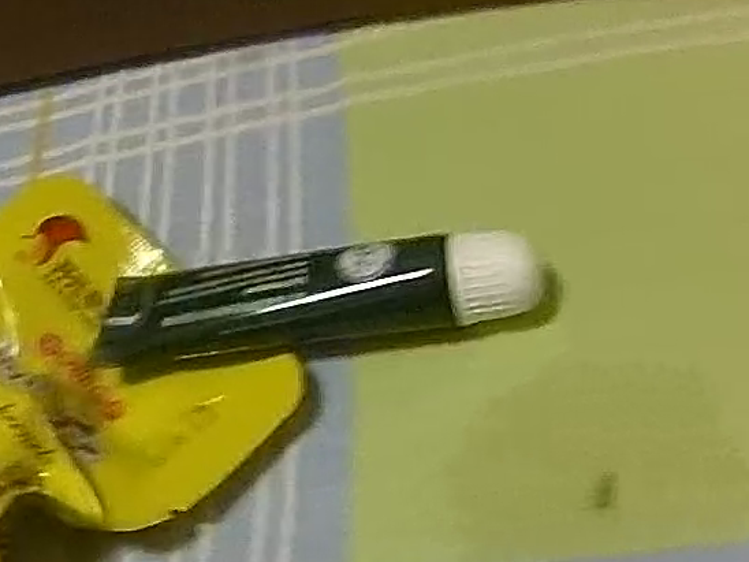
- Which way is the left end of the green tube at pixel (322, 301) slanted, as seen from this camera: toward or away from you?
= away
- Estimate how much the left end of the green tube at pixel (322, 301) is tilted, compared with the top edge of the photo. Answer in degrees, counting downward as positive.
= 8
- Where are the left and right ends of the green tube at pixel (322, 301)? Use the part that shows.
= (92, 335) and (550, 270)
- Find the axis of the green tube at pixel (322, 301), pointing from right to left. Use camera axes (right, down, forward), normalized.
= [-0.97, 0.15, 0.19]
